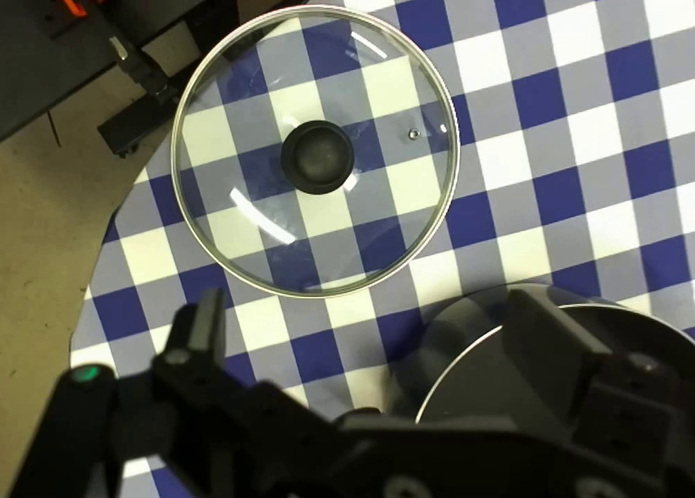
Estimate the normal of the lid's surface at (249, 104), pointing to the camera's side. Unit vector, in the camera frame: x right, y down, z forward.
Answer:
x=0.11, y=0.15, z=-0.98
